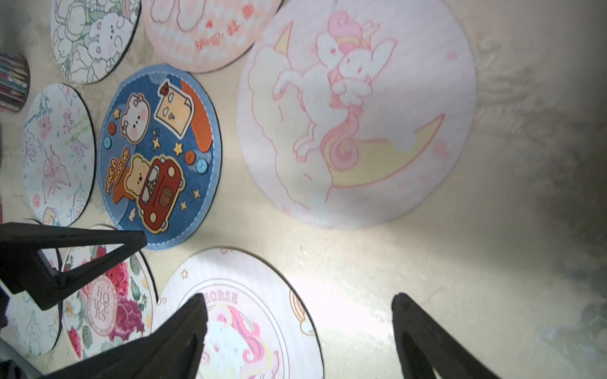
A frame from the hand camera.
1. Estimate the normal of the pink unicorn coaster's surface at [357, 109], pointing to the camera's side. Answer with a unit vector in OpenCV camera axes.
(-0.31, 0.01, -0.95)
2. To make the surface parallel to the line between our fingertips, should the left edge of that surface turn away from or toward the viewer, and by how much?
turn it 19° toward the viewer
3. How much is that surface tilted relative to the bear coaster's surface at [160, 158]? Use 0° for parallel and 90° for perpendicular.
0°
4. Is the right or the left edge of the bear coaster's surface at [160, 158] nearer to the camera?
right
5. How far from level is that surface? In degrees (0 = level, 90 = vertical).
0°
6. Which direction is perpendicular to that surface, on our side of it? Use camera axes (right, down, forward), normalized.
(-0.31, 0.01, -0.95)
